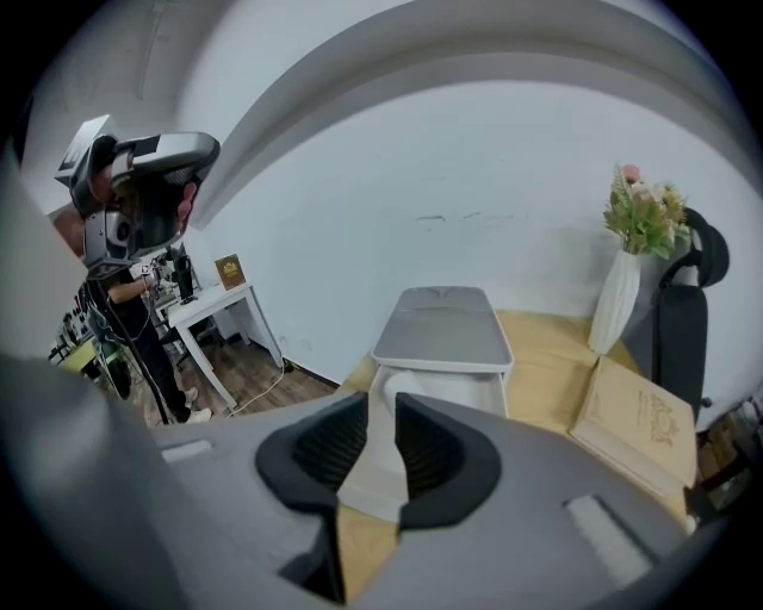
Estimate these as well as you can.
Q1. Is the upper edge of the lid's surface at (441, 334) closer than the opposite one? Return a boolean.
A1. false

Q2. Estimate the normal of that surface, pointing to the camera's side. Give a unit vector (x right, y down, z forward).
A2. x=-0.14, y=-0.88, z=-0.45

